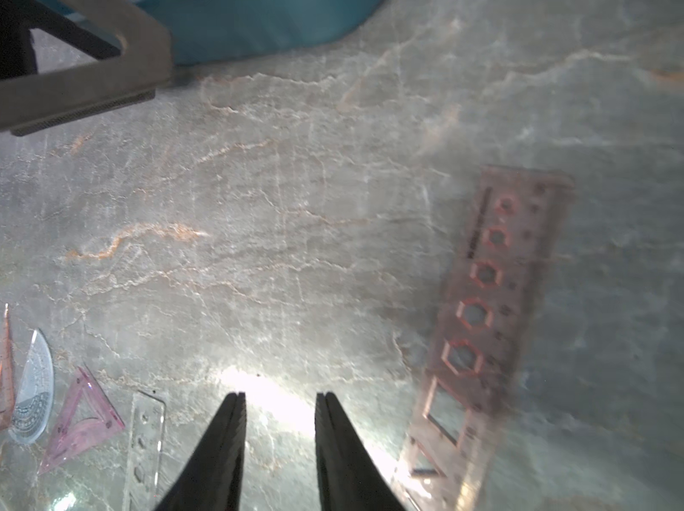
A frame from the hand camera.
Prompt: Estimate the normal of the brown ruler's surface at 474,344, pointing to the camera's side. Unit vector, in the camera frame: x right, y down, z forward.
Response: (-0.23, -0.06, -0.97)

